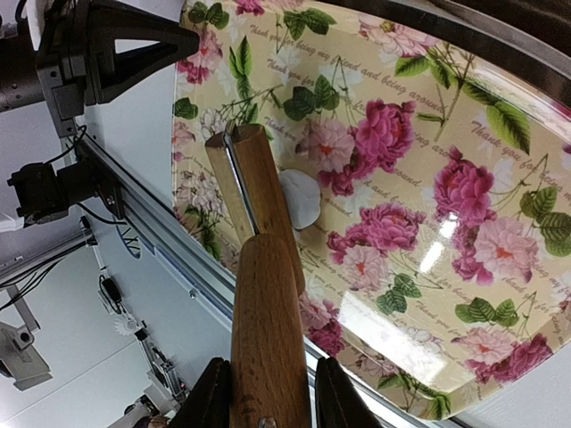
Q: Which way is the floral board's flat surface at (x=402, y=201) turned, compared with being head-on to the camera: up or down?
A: Down
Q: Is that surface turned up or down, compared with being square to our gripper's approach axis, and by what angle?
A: Down by 3 degrees
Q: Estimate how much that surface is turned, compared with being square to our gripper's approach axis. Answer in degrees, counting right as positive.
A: -40
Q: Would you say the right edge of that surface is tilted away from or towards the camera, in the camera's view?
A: Towards the camera
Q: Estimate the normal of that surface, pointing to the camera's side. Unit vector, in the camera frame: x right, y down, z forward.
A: [-0.63, 0.38, -0.68]
